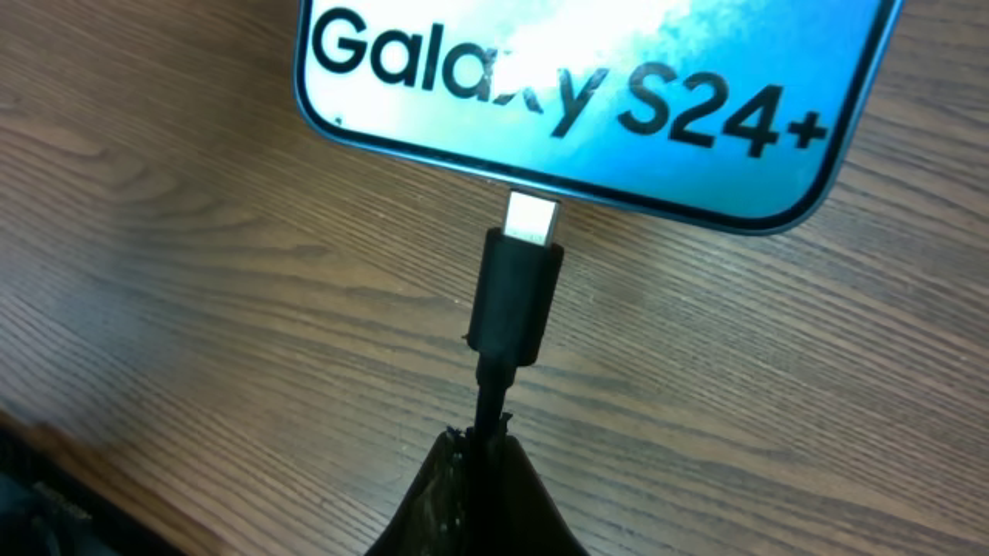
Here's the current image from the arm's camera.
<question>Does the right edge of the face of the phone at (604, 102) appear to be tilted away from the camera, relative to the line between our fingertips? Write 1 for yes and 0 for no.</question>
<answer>0</answer>
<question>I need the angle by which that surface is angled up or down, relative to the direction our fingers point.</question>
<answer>15 degrees up</answer>
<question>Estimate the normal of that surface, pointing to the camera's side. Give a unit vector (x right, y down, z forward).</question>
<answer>(-0.21, 0.17, -0.96)</answer>
